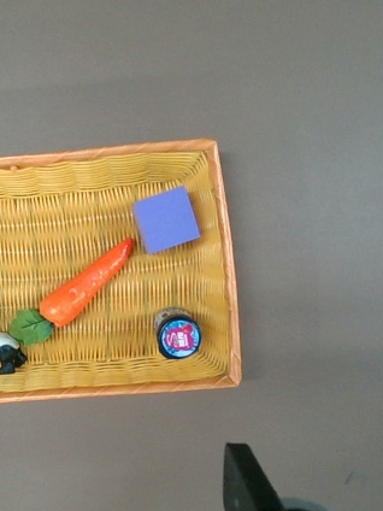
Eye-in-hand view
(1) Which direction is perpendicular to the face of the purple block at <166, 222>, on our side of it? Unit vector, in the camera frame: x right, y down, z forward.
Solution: (0.12, 0.00, -0.99)
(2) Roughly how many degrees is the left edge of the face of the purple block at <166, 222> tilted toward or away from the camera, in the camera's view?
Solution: toward by 4 degrees
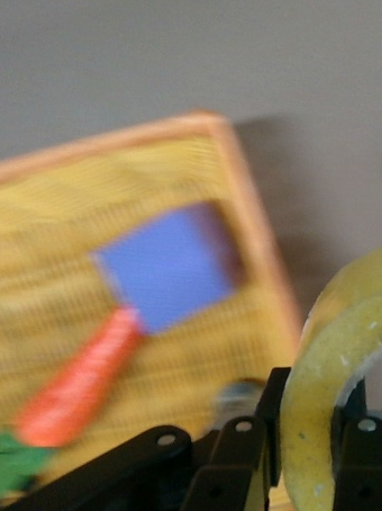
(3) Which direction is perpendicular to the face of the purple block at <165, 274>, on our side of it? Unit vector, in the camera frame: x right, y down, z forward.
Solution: (-0.31, 0.22, -0.92)
